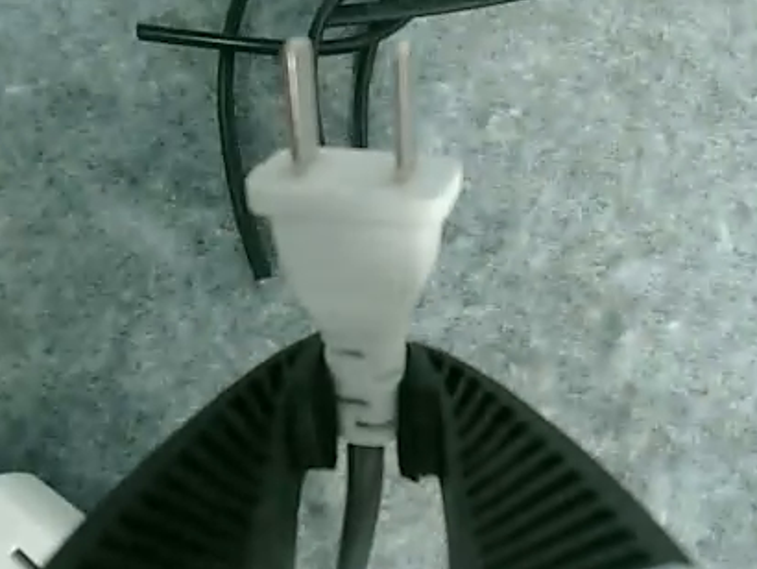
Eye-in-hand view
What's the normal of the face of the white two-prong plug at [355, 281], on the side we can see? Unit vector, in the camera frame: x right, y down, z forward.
x=-0.14, y=0.74, z=-0.66
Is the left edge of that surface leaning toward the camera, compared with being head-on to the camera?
No.
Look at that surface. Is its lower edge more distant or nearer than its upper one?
More distant.
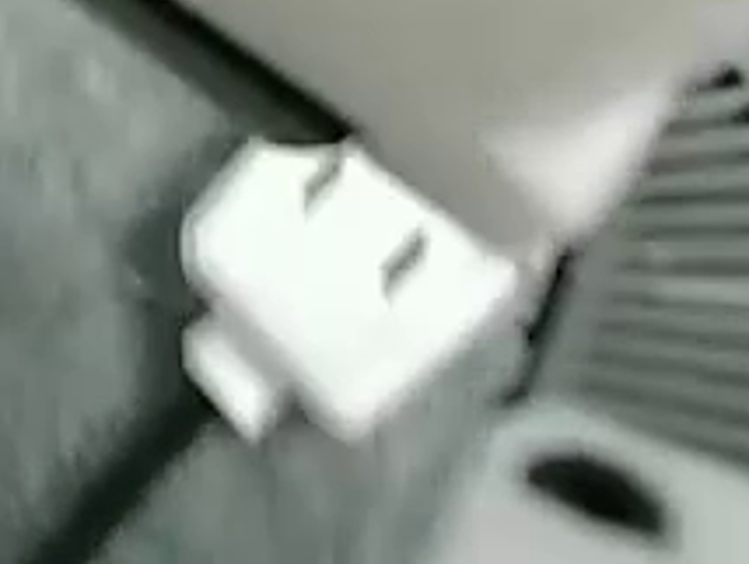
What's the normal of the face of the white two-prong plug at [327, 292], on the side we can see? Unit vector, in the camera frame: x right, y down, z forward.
x=0.00, y=-0.13, z=-0.99
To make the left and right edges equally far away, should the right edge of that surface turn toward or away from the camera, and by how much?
Turn it away from the camera by 2 degrees.
